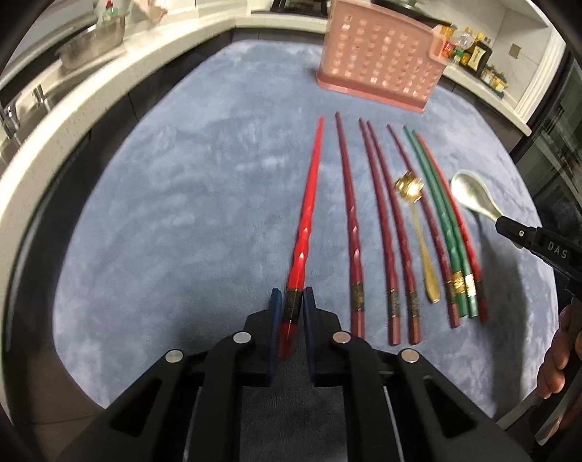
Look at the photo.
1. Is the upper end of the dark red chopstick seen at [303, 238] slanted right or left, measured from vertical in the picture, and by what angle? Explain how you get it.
Ends: upper [321, 116]; lower [283, 359]
Result: Right by 9 deg
